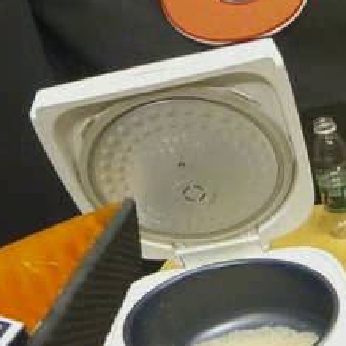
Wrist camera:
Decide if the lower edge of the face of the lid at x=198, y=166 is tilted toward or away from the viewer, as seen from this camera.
Away

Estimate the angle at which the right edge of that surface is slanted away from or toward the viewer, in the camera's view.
0°

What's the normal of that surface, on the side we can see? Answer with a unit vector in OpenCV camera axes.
x=-0.04, y=0.67, z=-0.74

